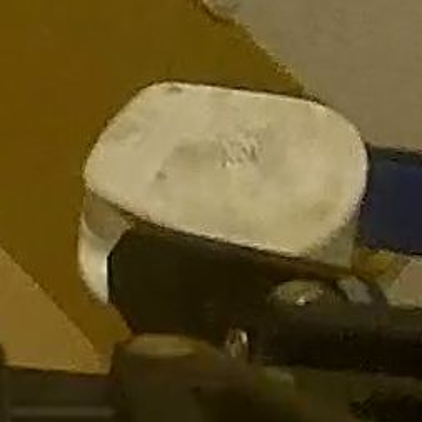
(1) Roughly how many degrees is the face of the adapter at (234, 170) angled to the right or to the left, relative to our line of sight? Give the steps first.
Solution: Normal (right, down, forward): (0.05, -0.71, -0.71)
Result: 4 degrees right
